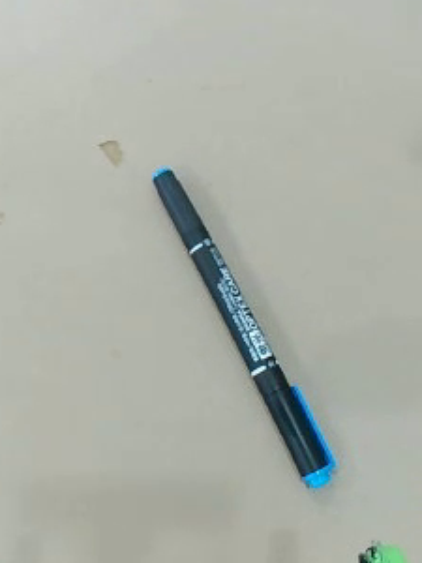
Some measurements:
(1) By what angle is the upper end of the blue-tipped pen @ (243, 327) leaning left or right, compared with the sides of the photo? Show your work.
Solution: Ends: upper (157, 171); lower (324, 485)
Result: 28° left
